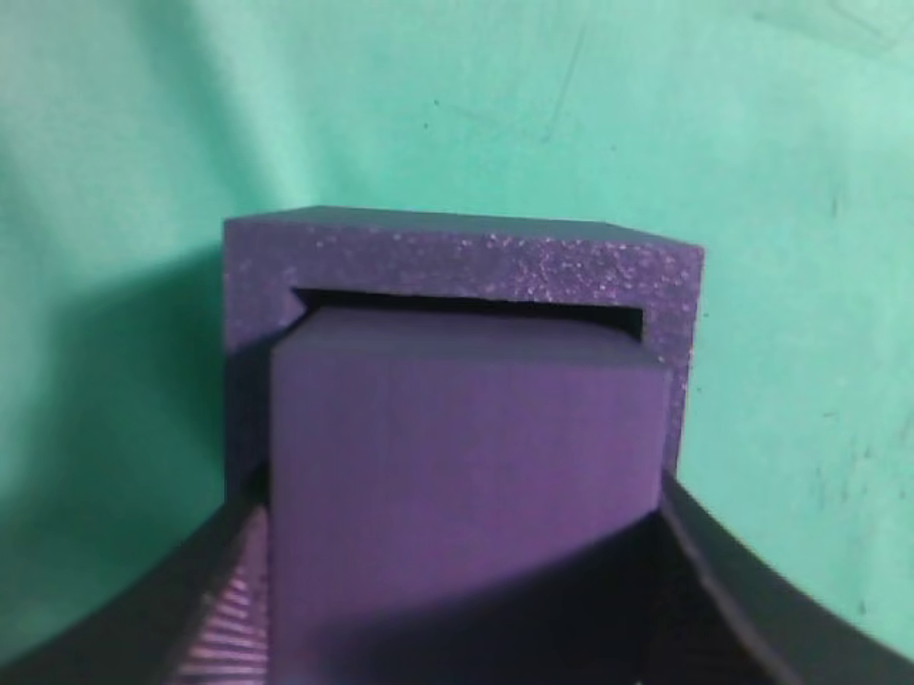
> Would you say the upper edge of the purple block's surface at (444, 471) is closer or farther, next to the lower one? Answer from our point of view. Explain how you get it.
Normal (right, down, forward): x=0.01, y=0.17, z=-0.99
Result: Closer.
